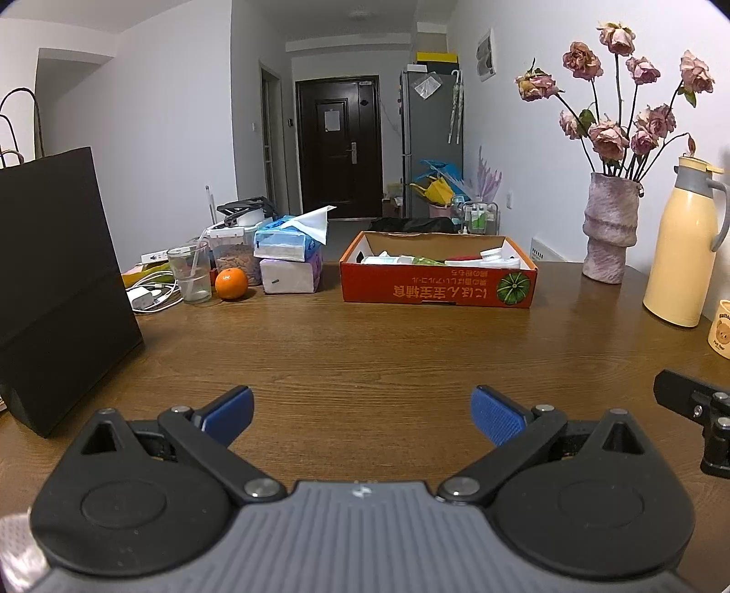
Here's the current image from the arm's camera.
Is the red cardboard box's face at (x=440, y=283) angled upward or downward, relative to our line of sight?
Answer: Downward.
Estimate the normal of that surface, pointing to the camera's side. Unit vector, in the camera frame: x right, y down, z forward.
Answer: x=-0.15, y=0.45, z=-0.88
